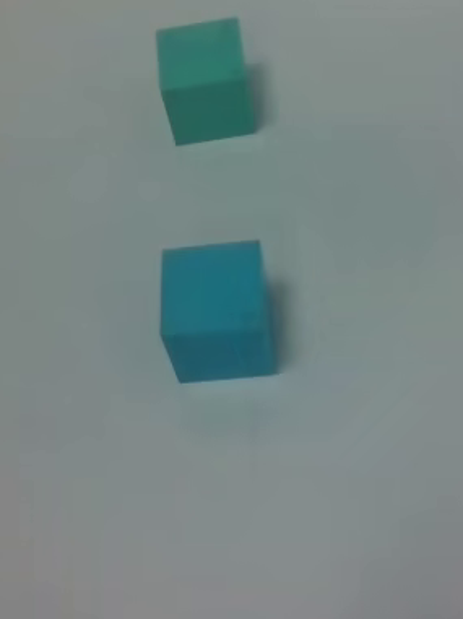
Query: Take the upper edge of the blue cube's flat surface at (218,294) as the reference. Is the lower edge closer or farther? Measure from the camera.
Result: closer
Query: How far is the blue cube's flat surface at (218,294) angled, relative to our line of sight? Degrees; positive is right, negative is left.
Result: -10
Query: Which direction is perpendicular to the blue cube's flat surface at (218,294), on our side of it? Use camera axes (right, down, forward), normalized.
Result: x=-0.13, y=-0.53, z=-0.84
